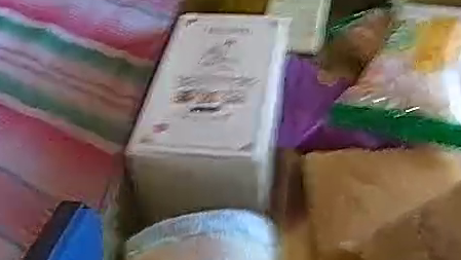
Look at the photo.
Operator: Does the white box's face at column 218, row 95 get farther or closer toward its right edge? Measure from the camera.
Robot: Closer
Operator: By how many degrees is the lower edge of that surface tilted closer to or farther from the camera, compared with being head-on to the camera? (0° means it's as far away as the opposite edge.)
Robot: Closer to the camera by 50 deg
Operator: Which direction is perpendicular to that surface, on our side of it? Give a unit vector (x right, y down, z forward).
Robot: (-0.10, -0.72, -0.68)
